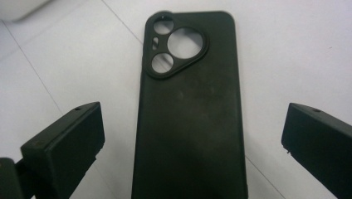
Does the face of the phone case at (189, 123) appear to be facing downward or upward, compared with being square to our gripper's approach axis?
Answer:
upward
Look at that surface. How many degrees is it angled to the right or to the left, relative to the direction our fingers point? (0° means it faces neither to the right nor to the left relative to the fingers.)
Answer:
4° to the left
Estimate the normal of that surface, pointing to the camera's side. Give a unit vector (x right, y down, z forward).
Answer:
x=-0.05, y=-0.25, z=-0.97
